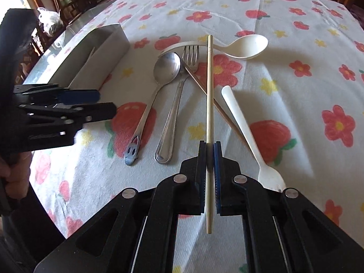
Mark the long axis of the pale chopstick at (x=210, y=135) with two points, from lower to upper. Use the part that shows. (x=209, y=233) and (x=210, y=35)
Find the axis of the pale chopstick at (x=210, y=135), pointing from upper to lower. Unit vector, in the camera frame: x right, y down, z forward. [-0.06, 0.97, -0.24]
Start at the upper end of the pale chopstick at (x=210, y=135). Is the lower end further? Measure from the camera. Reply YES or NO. NO
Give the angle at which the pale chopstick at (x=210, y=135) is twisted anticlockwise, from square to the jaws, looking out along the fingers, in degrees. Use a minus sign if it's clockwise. 0
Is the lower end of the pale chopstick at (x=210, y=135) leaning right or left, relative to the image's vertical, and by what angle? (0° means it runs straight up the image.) 0°
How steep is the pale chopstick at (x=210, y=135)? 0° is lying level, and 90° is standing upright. 8°
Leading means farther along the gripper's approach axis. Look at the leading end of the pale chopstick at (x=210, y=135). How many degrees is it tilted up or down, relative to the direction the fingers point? Up by 50°
